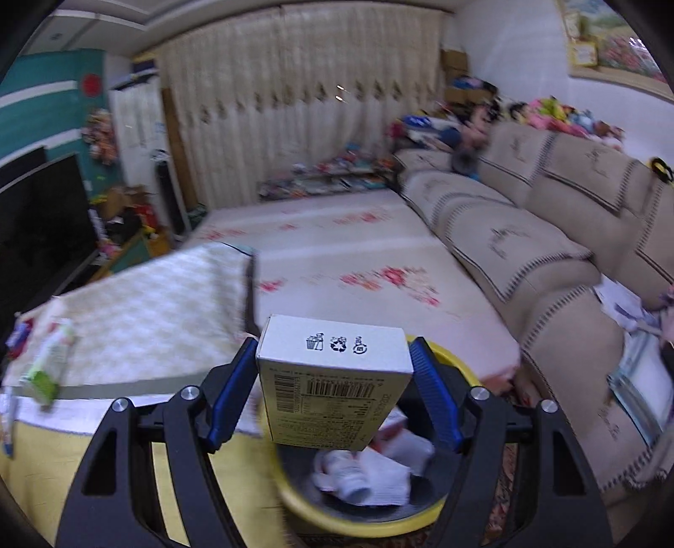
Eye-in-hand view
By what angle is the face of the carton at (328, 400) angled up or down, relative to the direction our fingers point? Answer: 16° down.
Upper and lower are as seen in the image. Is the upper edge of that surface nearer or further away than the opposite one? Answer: Nearer.
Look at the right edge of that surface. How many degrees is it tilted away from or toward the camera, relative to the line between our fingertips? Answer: 1° toward.
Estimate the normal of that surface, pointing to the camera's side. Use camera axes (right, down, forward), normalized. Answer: (0.00, 0.51, -0.86)
